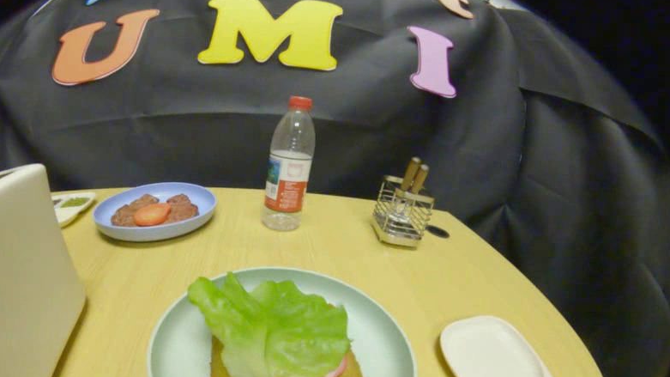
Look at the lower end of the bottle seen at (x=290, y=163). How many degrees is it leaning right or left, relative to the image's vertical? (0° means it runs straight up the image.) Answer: 9° left.
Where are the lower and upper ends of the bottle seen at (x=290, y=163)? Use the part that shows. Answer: (x=279, y=230) and (x=300, y=96)
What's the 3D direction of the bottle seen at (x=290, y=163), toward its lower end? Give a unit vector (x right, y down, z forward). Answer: [-0.18, 0.97, 0.14]
